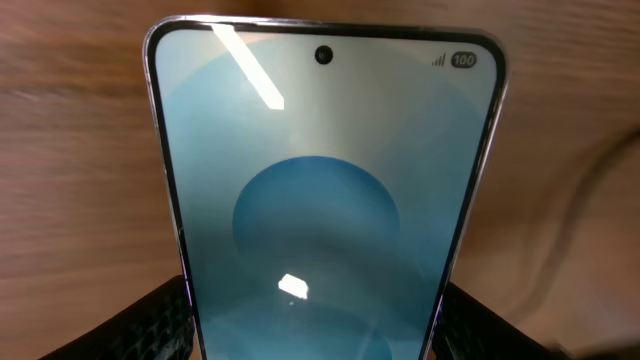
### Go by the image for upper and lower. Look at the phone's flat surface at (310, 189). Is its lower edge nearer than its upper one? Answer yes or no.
No.

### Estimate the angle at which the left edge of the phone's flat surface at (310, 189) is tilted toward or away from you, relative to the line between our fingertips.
1° away from me.

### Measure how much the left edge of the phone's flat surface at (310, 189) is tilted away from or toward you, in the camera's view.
3° away from me.

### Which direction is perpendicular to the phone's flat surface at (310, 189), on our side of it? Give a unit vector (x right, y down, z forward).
[-0.02, 0.39, -0.92]

